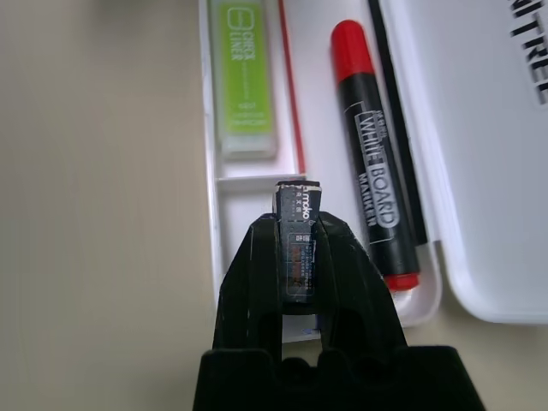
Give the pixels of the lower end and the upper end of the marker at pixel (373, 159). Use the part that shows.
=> (400, 290) and (343, 21)
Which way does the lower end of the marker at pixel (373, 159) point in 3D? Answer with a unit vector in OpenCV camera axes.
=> [0.12, 0.96, -0.24]
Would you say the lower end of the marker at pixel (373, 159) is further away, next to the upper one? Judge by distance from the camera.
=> no
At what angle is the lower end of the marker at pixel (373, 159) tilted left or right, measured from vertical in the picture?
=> 12 deg right
